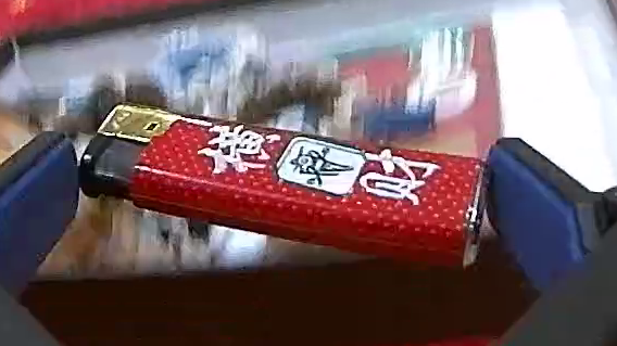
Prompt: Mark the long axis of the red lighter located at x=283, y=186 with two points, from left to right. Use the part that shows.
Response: x=86, y=144 and x=481, y=219

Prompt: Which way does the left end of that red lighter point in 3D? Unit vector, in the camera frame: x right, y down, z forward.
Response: [-0.98, -0.18, 0.09]

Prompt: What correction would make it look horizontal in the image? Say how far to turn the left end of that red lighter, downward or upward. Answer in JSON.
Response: {"turn": "down", "degrees": 11}

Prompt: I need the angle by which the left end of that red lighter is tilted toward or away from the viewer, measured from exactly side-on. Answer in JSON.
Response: {"direction": "away", "degrees": 7}

